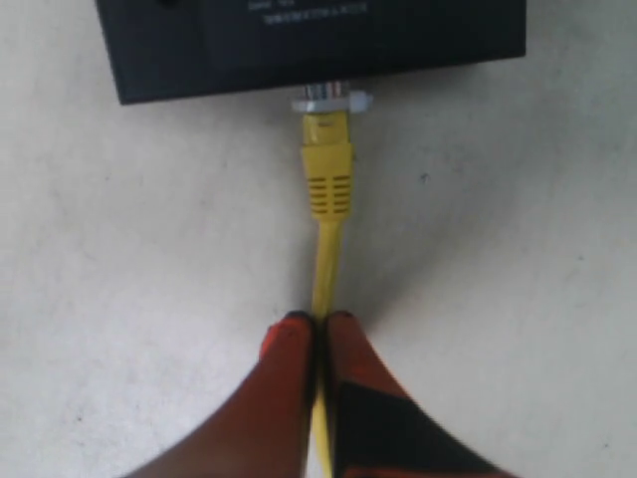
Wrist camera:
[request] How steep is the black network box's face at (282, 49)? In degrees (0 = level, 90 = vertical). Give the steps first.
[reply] Normal (right, down, forward): (0.01, 0.29, -0.96)
Up: (0.03, 0.20, -0.98)
Result: 5 degrees
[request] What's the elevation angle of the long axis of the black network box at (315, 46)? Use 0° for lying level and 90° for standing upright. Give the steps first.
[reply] Ends: right (526, 29); left (108, 61)
Axis, left to right (right, down, forward): (1.00, -0.07, -0.01)
Up: (0.03, 0.20, -0.98)
Result: 1 degree
